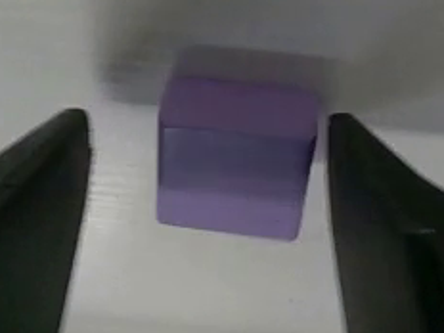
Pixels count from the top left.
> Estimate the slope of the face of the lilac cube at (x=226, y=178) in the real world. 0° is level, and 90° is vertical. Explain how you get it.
Normal (right, down, forward): (-0.13, 0.68, -0.72)
Up: (-0.11, 0.86, -0.49)
Result: 17°.
